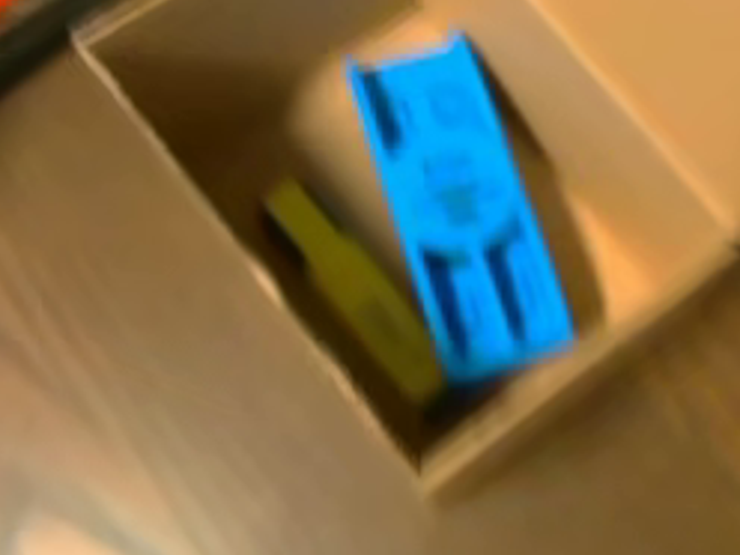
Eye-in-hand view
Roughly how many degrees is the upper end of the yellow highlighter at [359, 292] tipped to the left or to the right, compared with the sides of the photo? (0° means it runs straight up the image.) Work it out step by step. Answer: Ends: upper [276, 188]; lower [440, 392]
Result: to the left by 39 degrees
